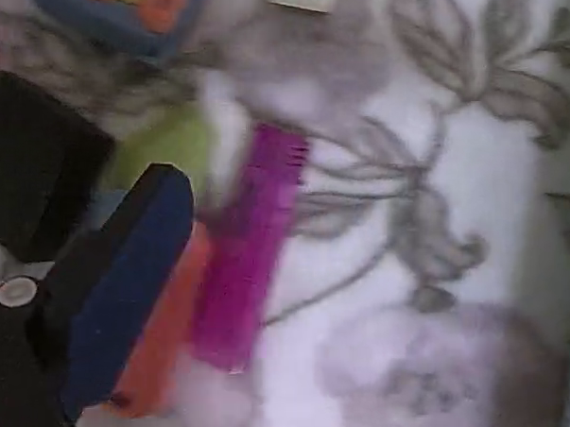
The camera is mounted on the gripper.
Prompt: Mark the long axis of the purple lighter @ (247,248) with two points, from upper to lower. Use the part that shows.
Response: (284,128) and (213,366)

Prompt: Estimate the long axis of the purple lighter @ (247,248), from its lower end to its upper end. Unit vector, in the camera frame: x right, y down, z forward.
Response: (0.30, -0.95, -0.02)

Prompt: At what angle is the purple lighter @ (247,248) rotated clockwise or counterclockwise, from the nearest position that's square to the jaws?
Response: 19 degrees CW.

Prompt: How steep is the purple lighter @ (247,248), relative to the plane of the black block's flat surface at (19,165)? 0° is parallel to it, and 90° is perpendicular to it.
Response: 5 degrees.

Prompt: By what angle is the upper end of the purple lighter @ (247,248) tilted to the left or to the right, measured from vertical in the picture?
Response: 17 degrees right.

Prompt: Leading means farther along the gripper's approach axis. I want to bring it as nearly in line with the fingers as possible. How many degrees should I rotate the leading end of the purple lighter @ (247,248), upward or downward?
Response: Turn it 52 degrees down.

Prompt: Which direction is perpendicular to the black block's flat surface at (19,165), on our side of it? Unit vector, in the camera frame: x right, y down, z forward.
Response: (-0.16, 0.05, -0.99)

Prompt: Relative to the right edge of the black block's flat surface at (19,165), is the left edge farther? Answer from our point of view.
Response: Yep.

